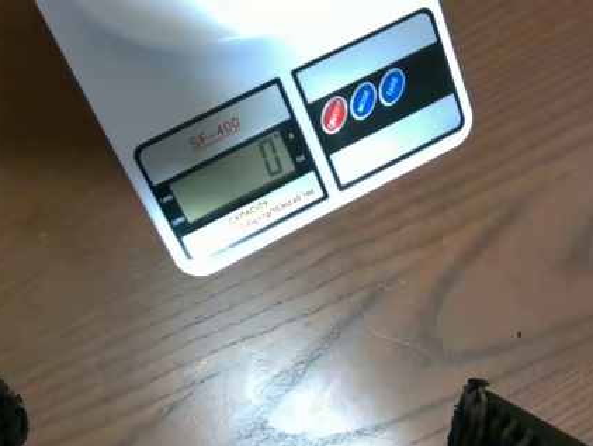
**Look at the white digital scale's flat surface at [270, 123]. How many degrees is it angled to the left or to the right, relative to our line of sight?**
Right by 14°

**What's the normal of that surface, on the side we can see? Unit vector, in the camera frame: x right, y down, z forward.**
(0.29, 0.14, -0.95)

